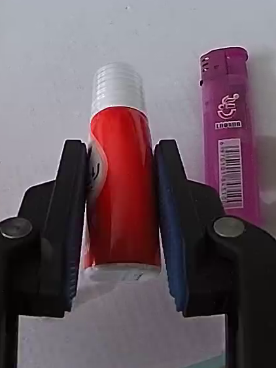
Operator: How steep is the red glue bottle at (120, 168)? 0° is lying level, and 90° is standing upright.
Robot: 10 degrees
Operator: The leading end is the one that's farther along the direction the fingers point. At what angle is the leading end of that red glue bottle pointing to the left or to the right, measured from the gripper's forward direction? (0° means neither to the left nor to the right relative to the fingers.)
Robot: 2 degrees left
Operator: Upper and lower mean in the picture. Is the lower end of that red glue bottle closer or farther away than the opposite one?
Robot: Closer
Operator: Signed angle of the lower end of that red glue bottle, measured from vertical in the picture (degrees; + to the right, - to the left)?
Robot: 3
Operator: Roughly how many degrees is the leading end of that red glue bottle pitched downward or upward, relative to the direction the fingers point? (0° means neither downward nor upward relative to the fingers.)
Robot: 28 degrees up
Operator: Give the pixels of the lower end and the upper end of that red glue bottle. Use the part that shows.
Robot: (125, 273) and (116, 63)
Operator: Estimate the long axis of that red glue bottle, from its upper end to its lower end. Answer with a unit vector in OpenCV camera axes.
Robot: [0.06, 0.88, -0.47]
